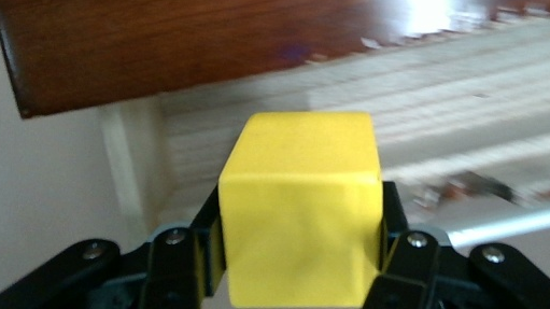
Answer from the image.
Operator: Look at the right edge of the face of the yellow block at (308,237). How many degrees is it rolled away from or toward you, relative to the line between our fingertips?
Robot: 0 degrees
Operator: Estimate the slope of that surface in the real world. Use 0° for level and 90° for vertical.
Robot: 8 degrees
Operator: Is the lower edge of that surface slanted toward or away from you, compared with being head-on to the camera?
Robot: away
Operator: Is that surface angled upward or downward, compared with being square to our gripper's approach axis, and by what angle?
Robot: down by 3 degrees
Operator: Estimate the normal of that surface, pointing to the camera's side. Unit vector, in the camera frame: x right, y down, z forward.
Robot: x=-0.13, y=0.40, z=-0.91
